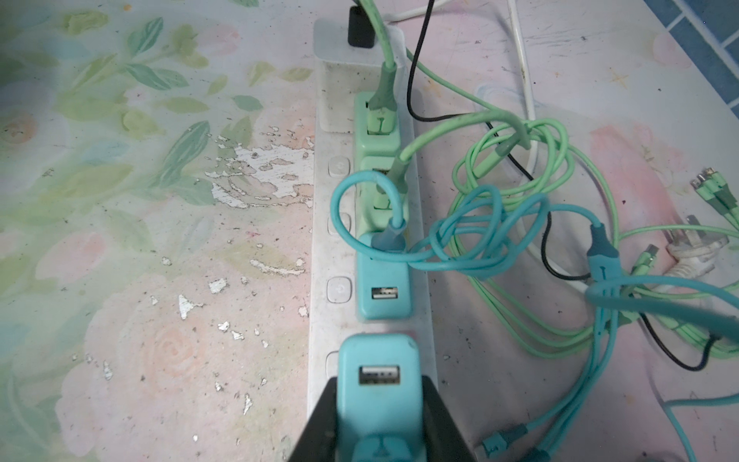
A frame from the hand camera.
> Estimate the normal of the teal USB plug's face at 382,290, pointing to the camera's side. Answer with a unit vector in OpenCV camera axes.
(0.08, -0.20, -0.98)
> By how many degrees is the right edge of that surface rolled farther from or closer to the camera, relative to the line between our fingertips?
5 deg farther from the camera
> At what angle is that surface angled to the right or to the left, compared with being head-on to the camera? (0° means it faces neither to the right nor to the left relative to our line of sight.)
7 deg to the right
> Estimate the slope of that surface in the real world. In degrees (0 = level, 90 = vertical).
8 deg
